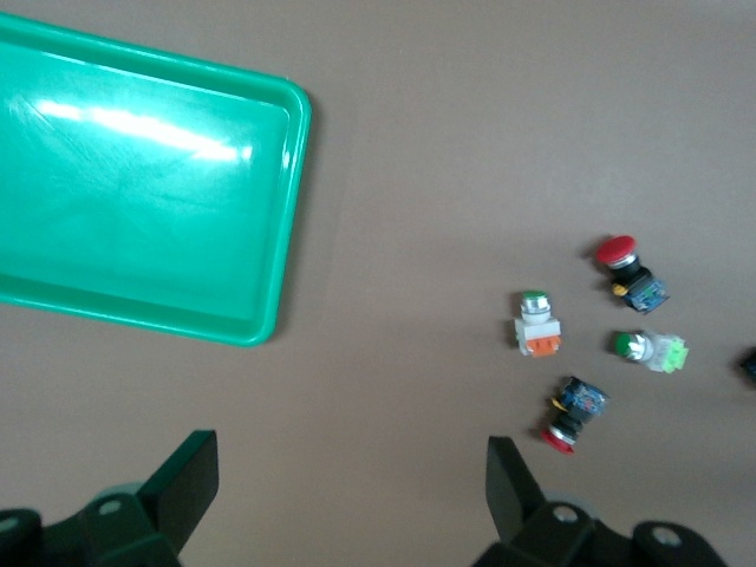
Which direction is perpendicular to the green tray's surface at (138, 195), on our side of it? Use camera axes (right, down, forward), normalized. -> [0.04, 0.21, -0.98]
